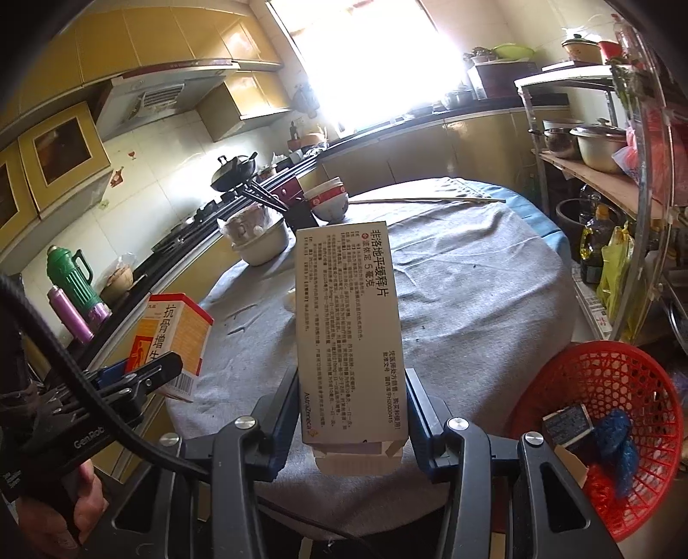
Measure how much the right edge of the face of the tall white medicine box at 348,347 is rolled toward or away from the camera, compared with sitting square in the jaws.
7 degrees toward.
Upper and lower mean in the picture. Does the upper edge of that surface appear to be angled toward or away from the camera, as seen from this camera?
Away.
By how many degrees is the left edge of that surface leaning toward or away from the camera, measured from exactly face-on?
7 degrees away.
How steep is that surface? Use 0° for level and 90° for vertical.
38 degrees.
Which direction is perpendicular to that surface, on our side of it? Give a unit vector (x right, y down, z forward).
(-0.14, -0.39, -0.91)
